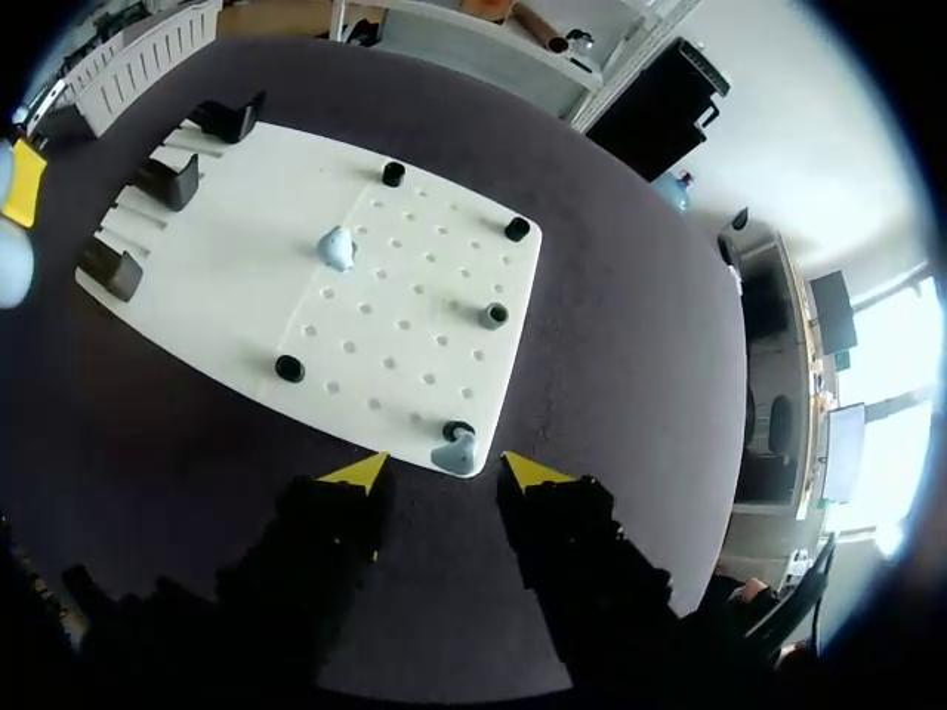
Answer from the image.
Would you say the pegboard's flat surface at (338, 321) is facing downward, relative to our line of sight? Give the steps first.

Normal (right, down, forward): x=0.36, y=-0.18, z=-0.91
Result: No.

